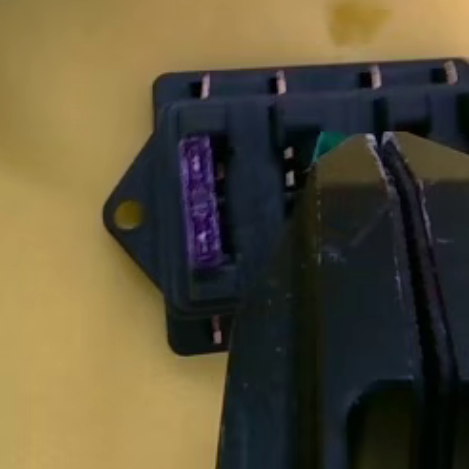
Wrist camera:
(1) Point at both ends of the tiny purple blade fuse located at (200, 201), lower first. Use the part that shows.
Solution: (206, 268) and (194, 136)
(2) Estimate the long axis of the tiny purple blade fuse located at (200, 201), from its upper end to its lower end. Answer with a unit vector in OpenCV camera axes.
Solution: (0.11, 0.99, 0.00)
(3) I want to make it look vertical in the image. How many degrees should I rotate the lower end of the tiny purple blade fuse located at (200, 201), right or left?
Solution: turn it 5 degrees left
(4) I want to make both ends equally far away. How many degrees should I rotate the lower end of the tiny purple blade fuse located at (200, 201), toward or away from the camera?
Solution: turn it 2 degrees away from the camera
